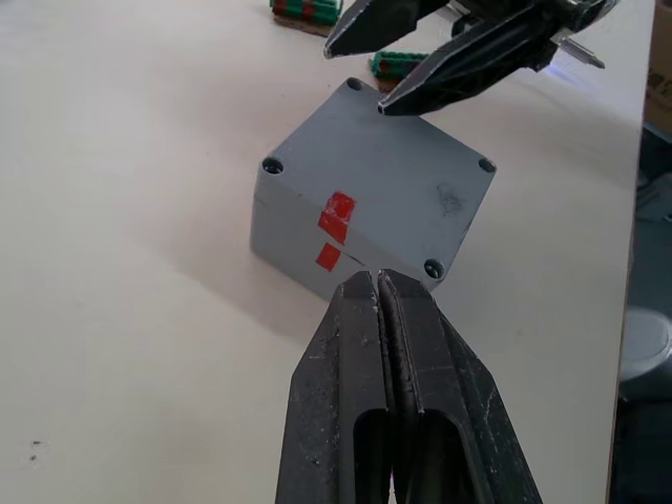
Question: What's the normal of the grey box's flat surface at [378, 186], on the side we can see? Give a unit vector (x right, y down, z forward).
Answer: [0.23, -0.45, -0.86]

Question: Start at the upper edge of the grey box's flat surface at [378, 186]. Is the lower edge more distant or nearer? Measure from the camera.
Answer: nearer

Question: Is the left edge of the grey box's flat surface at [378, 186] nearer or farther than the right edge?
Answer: nearer

